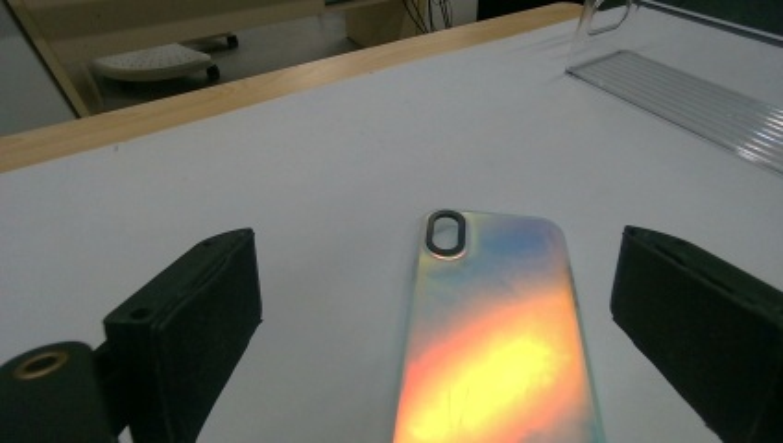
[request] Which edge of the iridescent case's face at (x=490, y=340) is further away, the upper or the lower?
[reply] The upper edge.
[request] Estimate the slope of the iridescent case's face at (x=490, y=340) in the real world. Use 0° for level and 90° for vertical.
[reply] 1°.
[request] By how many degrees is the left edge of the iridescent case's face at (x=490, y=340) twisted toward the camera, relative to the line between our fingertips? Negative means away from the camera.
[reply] -1
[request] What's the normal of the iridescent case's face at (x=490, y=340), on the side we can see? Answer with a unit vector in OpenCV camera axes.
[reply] [-0.01, -0.72, -0.69]
